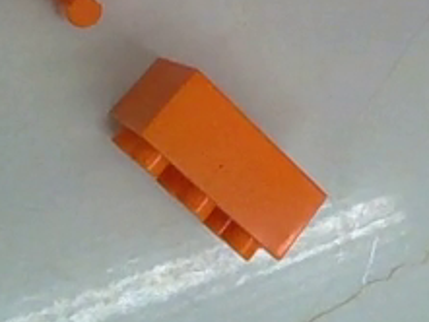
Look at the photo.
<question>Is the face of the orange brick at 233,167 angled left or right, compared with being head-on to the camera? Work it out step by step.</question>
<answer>Normal (right, down, forward): (0.33, 0.21, -0.92)
Result: right</answer>
